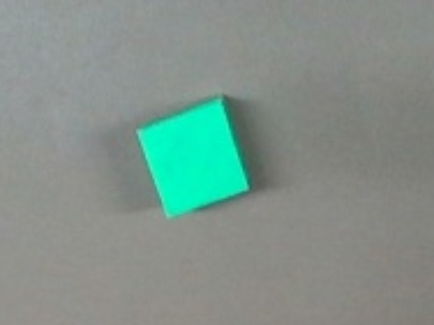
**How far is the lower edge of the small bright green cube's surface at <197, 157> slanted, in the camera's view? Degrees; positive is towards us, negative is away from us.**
-4

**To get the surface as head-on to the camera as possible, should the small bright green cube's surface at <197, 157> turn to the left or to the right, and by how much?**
Turn it right by 4°.

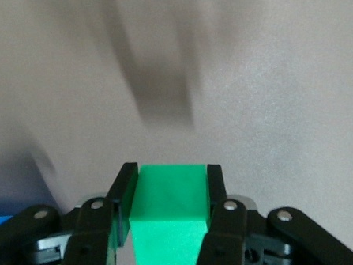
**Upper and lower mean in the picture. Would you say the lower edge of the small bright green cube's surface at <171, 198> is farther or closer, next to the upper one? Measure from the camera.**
Closer.

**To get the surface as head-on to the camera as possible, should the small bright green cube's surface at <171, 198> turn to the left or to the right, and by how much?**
Turn it right by 4°.

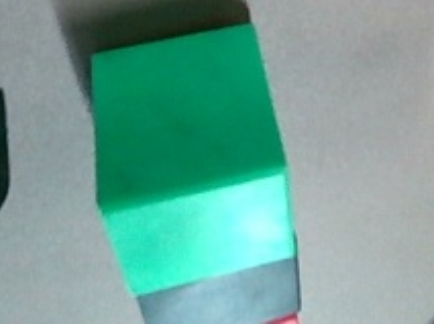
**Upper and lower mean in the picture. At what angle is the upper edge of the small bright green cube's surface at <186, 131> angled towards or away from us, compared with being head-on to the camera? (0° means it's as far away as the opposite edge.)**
Away by 34°.

